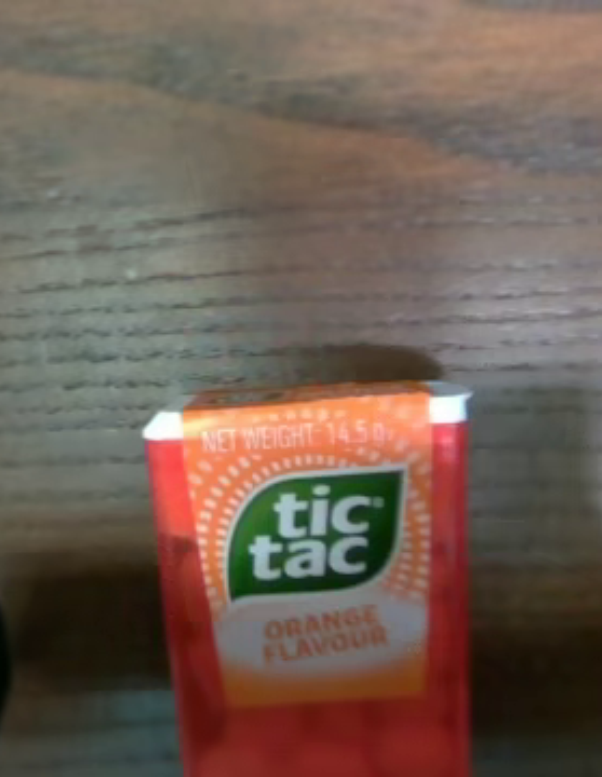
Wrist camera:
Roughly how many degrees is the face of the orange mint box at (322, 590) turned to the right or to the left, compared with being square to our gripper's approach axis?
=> Right by 4 degrees.
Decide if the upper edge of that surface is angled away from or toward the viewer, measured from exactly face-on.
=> Toward.
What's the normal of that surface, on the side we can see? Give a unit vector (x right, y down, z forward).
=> x=-0.01, y=0.14, z=-0.99
